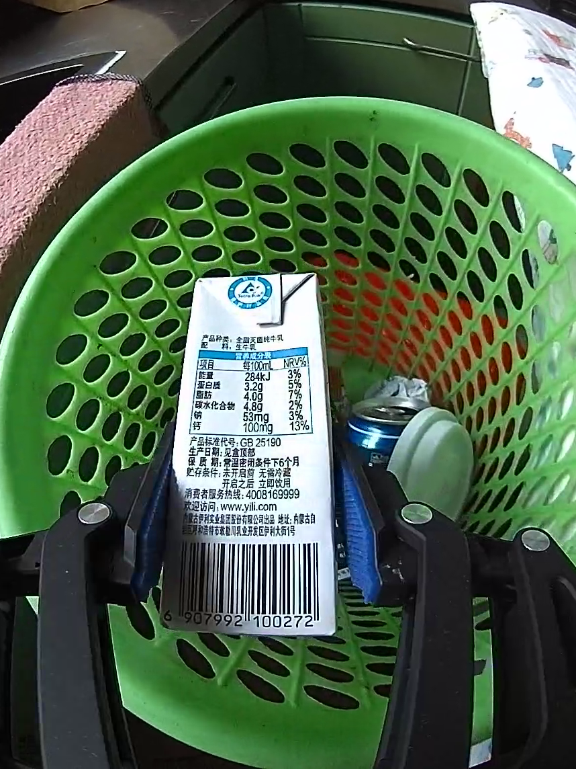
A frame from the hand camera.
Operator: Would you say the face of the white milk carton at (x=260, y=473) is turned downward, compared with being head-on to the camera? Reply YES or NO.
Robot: NO
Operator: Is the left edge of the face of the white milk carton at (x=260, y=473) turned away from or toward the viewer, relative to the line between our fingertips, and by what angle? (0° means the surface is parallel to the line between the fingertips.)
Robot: Away by 5 degrees.
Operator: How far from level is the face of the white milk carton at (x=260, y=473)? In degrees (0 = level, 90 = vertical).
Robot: 3 degrees.
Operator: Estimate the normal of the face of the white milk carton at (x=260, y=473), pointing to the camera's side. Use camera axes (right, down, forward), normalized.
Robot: [0.01, -0.41, -0.91]
